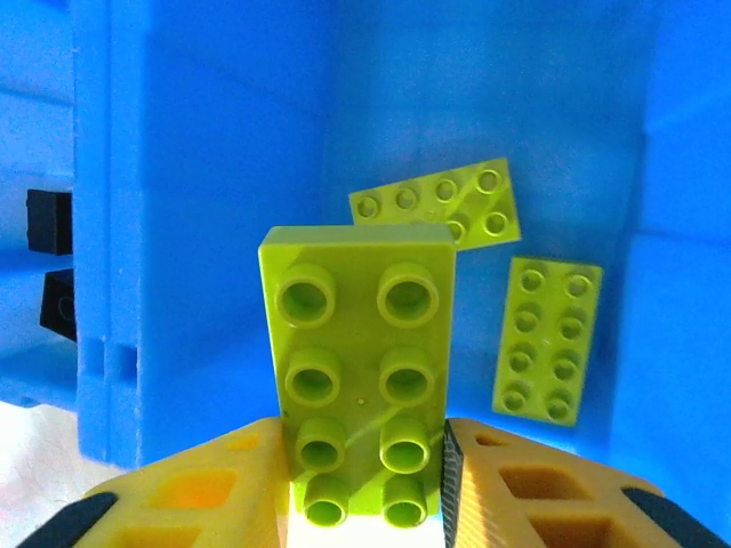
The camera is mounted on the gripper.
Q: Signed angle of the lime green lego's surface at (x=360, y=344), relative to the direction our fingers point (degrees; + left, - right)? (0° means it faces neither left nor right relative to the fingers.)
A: 2
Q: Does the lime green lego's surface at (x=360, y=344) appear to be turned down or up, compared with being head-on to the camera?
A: Down.
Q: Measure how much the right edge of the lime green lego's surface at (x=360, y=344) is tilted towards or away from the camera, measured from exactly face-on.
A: Towards by 3°.
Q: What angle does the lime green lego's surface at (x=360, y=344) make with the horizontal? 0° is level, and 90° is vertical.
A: 20°.
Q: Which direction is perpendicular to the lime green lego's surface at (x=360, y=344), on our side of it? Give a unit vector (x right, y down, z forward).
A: [-0.03, 0.37, -0.93]
